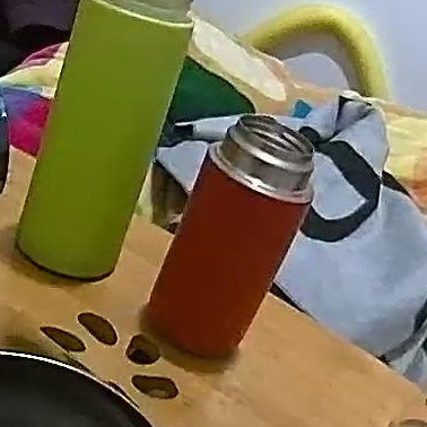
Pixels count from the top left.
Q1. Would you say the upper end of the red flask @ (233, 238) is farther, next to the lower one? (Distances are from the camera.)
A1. No.

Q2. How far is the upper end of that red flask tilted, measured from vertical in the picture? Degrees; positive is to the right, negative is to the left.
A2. 25

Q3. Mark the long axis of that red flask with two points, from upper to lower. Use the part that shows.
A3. (284, 121) and (178, 353)

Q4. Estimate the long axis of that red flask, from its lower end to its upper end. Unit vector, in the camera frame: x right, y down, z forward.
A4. (0.38, -0.84, -0.38)

